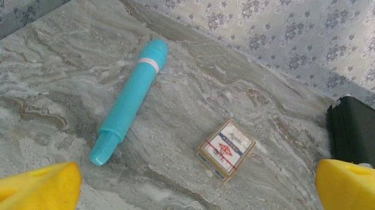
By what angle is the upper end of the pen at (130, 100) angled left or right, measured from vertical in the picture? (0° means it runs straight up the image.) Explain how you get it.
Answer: Ends: upper (163, 41); lower (95, 164)
Result: 29° right
